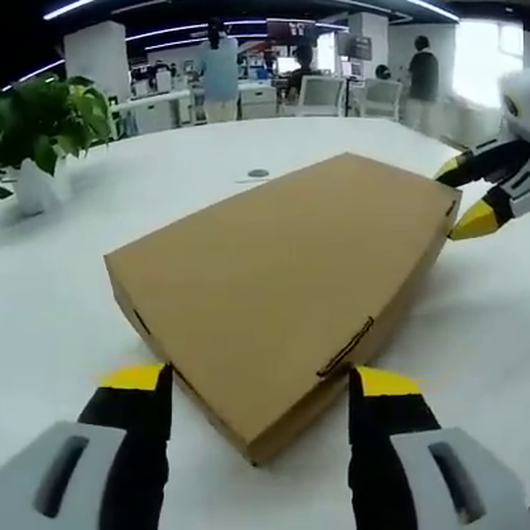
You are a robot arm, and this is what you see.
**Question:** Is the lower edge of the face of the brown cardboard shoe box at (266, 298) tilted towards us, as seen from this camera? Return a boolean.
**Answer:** true

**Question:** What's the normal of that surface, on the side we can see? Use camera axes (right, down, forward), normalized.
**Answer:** [0.01, -0.73, -0.68]

